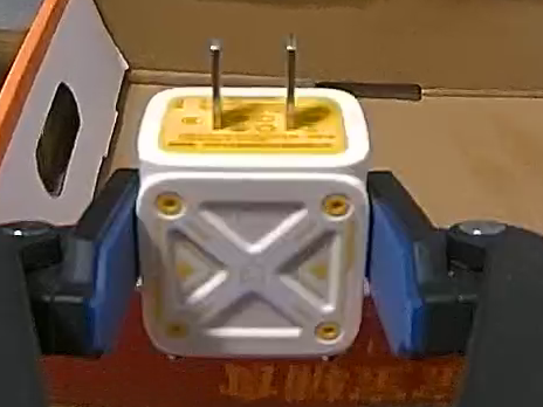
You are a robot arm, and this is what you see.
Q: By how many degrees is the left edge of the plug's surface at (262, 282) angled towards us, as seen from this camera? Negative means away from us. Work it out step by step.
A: Normal (right, down, forward): [0.00, 0.46, -0.89]
Result: 0
